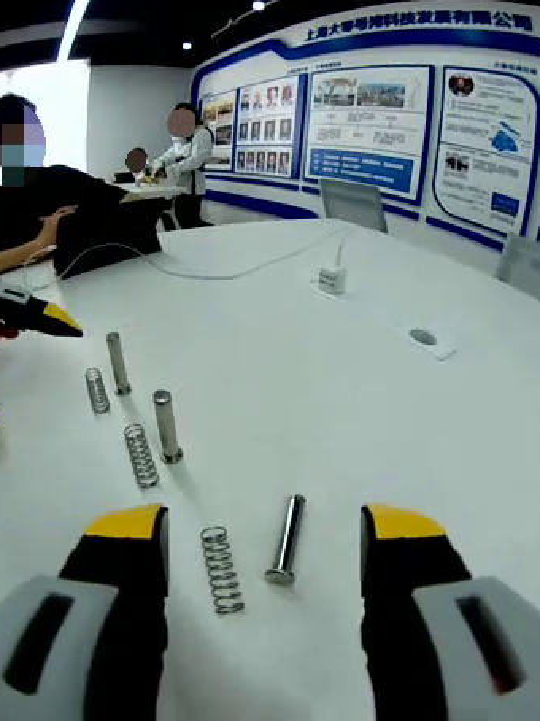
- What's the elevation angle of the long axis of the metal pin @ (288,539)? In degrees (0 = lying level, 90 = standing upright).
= 6 degrees
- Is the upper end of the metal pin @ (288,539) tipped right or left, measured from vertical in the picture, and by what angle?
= 12 degrees right
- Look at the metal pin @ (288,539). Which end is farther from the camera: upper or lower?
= the upper end
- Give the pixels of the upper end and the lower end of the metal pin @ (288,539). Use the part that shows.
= (297,494) and (278,584)
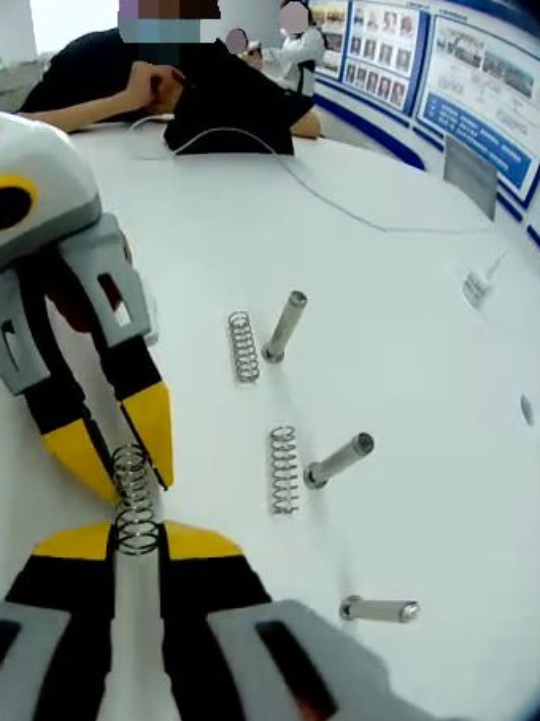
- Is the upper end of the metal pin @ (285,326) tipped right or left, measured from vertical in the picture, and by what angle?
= 25 degrees right
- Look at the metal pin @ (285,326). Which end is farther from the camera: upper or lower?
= the lower end
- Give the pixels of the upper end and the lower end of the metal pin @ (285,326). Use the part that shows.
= (301,292) and (269,361)
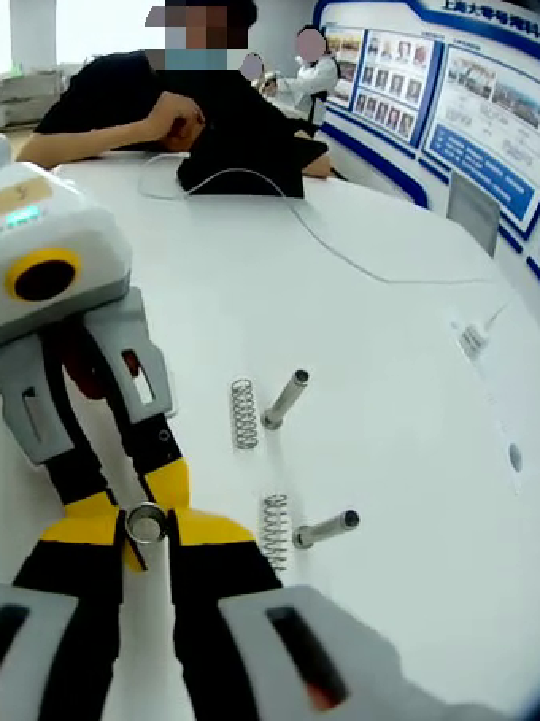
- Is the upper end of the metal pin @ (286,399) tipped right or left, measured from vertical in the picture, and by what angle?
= 36 degrees right
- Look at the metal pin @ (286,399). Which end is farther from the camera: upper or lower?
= the lower end
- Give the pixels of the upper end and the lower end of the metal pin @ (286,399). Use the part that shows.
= (306,371) and (265,426)
